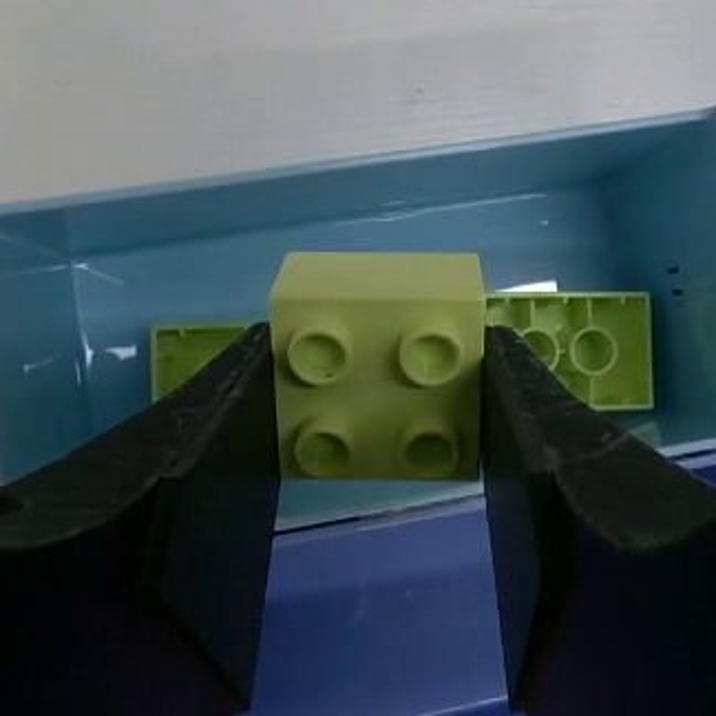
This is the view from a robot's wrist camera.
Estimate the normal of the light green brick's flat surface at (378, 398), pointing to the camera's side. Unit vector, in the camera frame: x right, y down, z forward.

[-0.06, 0.37, -0.93]

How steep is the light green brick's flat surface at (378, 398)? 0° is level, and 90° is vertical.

22 deg

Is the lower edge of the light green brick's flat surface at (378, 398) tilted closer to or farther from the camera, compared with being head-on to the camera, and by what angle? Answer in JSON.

{"direction": "farther", "degrees": 24}

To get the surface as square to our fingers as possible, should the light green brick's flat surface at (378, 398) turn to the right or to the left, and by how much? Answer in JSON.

{"turn": "none", "degrees": 0}

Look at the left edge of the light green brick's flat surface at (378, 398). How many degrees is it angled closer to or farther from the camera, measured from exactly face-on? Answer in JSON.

{"direction": "farther", "degrees": 2}

